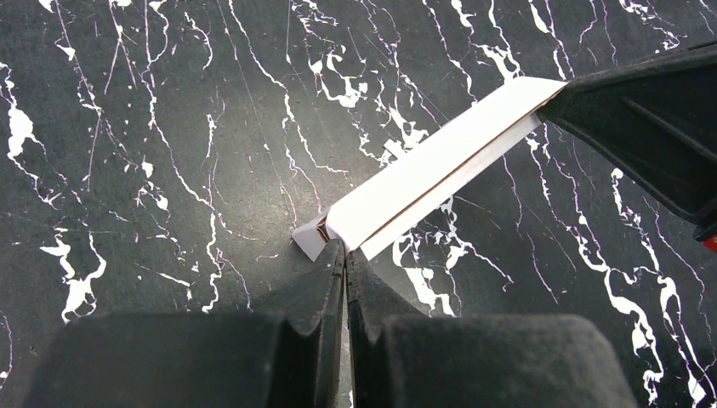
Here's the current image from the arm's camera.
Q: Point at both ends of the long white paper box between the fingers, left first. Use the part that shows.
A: (310, 261) and (559, 75)
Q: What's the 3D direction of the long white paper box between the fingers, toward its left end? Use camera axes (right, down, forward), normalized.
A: [-0.78, 0.57, -0.24]
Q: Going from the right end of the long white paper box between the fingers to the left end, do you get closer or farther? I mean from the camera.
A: closer
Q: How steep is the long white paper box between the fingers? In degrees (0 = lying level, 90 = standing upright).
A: 4 deg
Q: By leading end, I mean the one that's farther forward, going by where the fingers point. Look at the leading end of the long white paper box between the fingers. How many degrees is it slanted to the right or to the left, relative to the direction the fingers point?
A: 54 deg to the right
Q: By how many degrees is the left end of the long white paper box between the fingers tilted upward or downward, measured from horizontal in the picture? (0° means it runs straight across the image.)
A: 37 deg downward
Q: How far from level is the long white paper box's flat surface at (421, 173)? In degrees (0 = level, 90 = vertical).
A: 36 deg
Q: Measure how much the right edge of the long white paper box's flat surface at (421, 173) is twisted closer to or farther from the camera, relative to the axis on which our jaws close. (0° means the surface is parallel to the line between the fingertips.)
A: 12 deg closer to the camera
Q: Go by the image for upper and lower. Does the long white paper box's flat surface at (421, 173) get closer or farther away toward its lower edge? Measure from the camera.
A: closer
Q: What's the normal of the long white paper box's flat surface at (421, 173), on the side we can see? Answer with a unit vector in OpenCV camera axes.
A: [-0.19, -0.58, -0.80]
